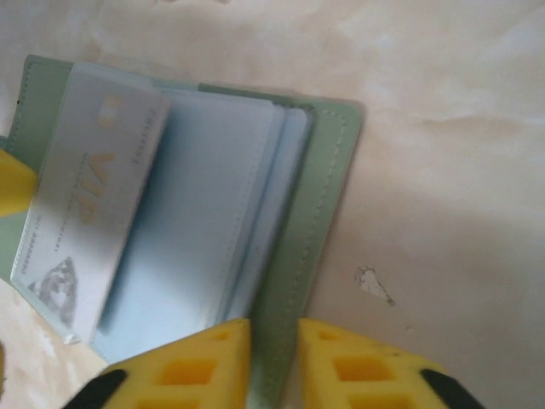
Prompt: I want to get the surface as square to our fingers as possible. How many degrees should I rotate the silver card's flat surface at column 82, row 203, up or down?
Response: Turn it down by 27 deg.

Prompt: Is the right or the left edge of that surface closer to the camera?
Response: The right edge.

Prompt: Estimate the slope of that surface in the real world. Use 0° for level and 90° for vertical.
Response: 3 deg.

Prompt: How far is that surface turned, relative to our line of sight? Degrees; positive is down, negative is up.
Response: -2

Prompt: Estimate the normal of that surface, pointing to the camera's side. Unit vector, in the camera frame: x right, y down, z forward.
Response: x=-0.44, y=-0.02, z=-0.90

